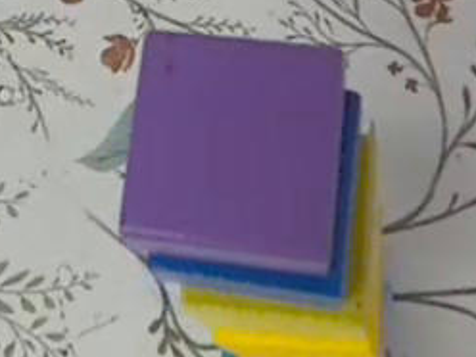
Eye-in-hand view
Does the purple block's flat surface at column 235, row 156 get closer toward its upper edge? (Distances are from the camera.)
No.

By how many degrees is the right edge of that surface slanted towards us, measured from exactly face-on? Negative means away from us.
4

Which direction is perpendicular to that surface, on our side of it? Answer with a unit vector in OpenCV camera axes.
x=-0.06, y=-0.17, z=-0.98

